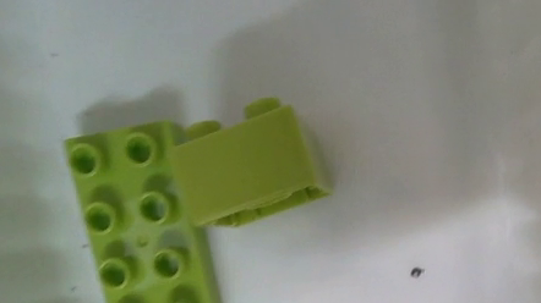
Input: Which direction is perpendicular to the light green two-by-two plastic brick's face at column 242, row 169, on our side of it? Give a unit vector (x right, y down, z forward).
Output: [-0.25, -0.20, -0.95]
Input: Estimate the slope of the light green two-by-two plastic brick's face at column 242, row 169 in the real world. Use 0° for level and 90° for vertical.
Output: 6 degrees.
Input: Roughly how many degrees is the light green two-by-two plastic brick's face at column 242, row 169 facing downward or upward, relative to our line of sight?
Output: 10 degrees upward.
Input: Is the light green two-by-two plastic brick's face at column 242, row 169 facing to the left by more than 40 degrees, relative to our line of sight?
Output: No.
